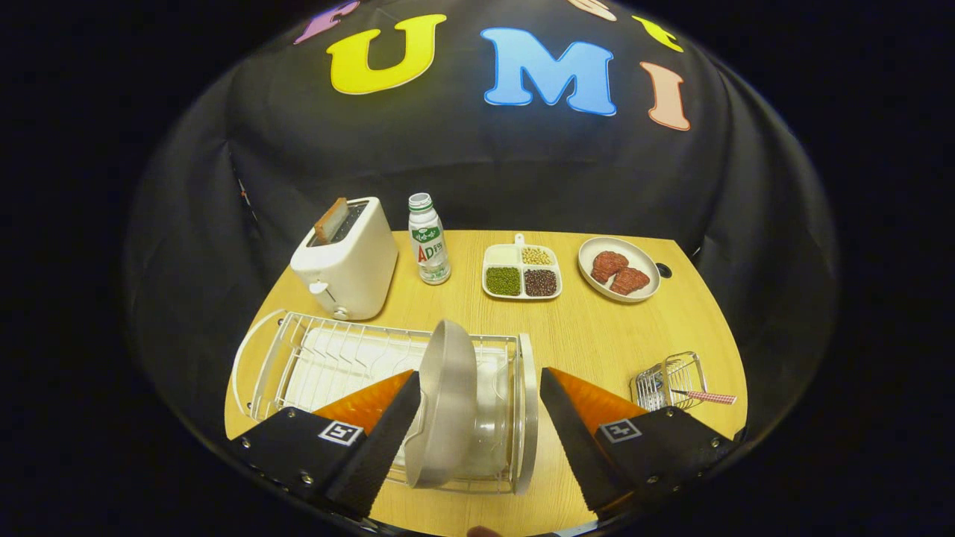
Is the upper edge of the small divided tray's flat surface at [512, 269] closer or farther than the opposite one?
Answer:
Farther.
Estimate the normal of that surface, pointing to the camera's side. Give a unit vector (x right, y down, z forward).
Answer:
[-0.02, -0.69, -0.72]
